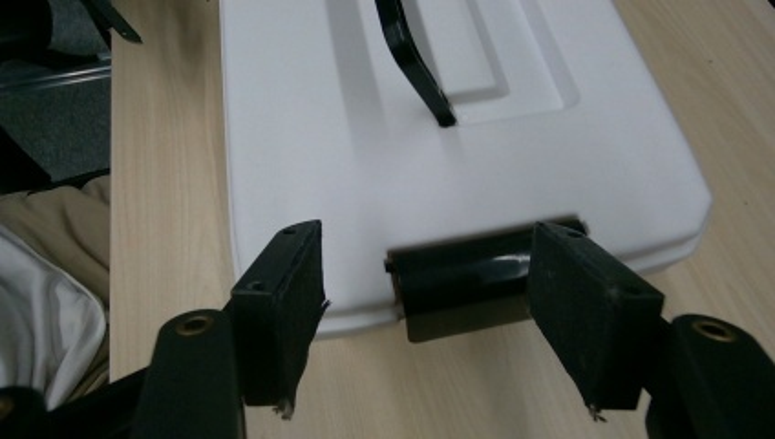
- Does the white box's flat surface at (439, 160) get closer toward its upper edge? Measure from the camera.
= no
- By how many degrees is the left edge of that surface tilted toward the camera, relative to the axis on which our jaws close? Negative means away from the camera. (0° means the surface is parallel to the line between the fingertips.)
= -2
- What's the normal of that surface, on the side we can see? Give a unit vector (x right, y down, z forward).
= [-0.03, -0.38, -0.93]
